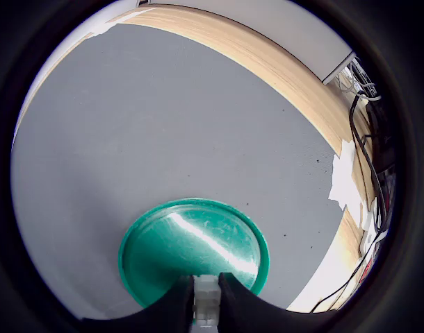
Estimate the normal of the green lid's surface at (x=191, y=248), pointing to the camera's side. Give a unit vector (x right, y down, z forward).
x=0.19, y=-0.23, z=-0.95
